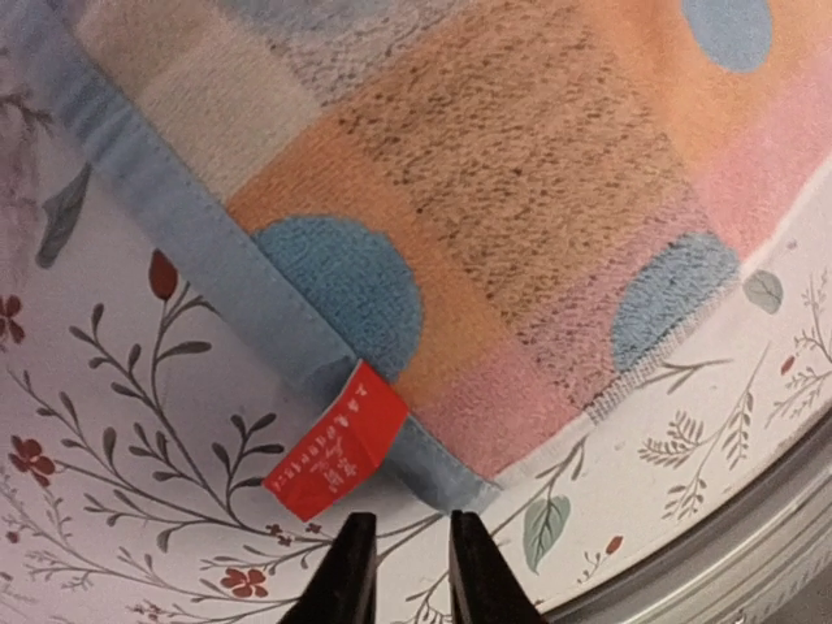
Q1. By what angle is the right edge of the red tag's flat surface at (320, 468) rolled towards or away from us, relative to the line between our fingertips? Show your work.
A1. Normal (right, down, forward): (-0.30, 0.21, -0.93)
Line between the fingertips: (1.00, 0.00, 0.00)
Result: towards by 17°

